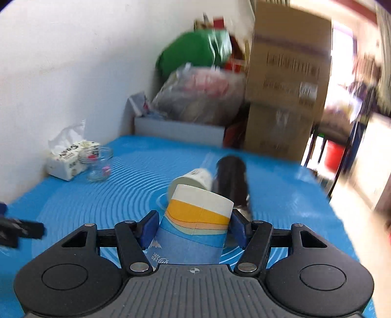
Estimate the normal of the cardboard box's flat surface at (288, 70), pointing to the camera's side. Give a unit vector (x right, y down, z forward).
(-0.34, 0.35, -0.87)
